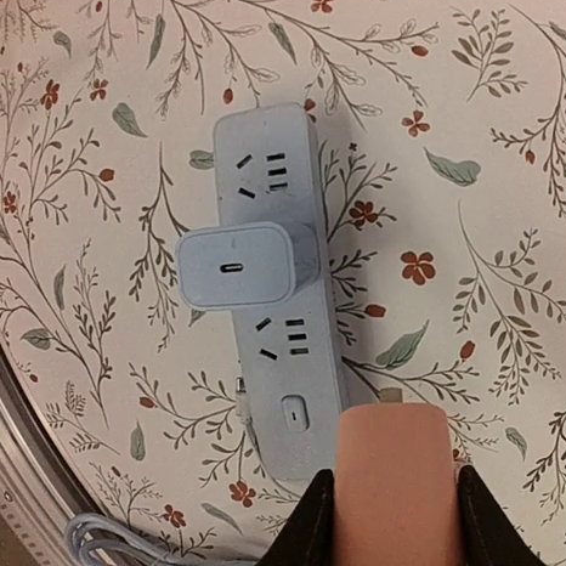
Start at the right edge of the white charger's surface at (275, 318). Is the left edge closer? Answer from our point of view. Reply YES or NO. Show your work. Normal (right, down, forward): x=-0.27, y=0.13, z=-0.95
Result: NO
